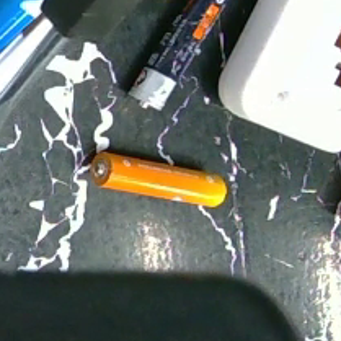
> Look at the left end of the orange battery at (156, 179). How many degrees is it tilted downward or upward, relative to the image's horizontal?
up by 12 degrees
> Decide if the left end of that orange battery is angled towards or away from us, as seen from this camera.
towards
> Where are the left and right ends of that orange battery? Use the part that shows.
(91, 166) and (225, 193)
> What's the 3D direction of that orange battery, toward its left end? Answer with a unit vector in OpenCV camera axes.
[-0.73, -0.15, -0.67]
